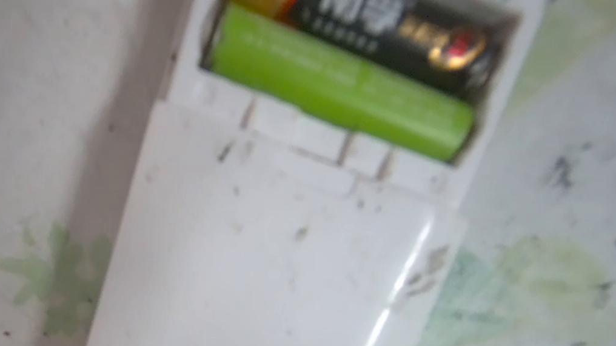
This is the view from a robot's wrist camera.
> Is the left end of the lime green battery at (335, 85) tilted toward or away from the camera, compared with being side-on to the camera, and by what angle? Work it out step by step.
Ends: left (214, 35); right (465, 140)
Axis, right to left (right, down, forward): [-0.90, -0.39, -0.21]
Result: 12 degrees toward the camera
